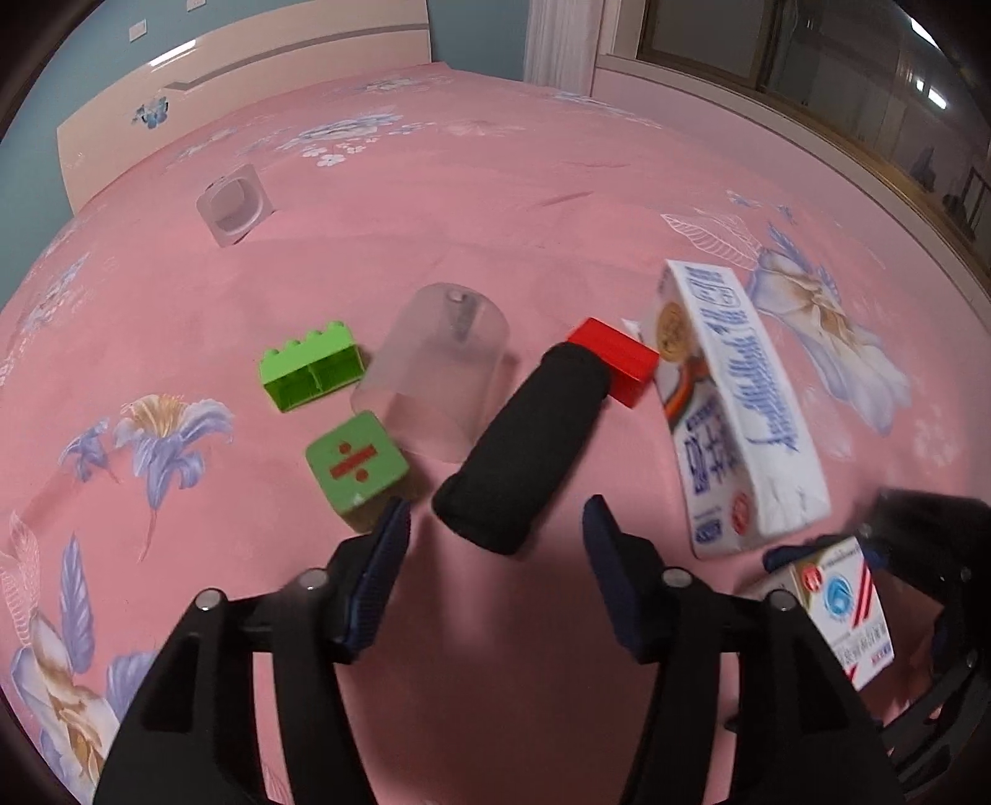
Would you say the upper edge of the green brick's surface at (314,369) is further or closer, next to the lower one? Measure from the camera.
Closer
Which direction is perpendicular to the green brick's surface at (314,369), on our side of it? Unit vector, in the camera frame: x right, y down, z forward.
(0.49, 0.74, -0.45)
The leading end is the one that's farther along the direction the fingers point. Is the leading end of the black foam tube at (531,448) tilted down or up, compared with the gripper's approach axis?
Up
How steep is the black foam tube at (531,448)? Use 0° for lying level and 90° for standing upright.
4°
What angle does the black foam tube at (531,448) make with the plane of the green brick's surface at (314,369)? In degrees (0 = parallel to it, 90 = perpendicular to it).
29°
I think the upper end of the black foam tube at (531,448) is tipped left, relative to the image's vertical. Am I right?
No
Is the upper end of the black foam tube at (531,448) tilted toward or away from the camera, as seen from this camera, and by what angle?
26° away from the camera
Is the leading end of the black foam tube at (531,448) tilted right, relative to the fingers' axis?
Yes
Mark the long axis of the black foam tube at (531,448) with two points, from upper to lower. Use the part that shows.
(589,350) and (470,543)
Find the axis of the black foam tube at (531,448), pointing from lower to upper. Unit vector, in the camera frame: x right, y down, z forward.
(0.52, -0.73, 0.45)
